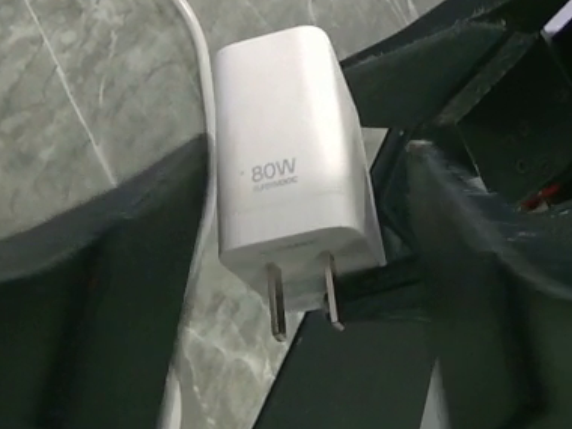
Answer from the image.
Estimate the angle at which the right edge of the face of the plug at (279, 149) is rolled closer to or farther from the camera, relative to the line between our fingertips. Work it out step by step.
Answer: Normal (right, down, forward): x=-0.28, y=-0.35, z=-0.89
Line between the fingertips: x=1.00, y=0.02, z=-0.08
Result: Closer to the camera by 12 degrees
